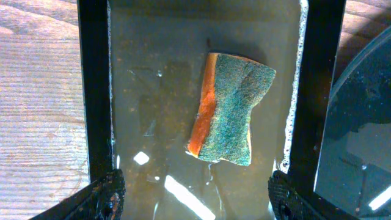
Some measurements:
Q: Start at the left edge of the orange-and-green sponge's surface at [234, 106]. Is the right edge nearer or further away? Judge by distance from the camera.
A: further away
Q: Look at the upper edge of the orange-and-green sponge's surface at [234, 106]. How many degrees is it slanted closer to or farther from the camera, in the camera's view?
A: closer by 8 degrees
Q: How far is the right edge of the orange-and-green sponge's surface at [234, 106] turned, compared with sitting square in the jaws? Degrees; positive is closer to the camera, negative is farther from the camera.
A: -5
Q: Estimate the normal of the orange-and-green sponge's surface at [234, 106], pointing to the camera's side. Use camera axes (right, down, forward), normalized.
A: x=0.09, y=0.15, z=-0.98
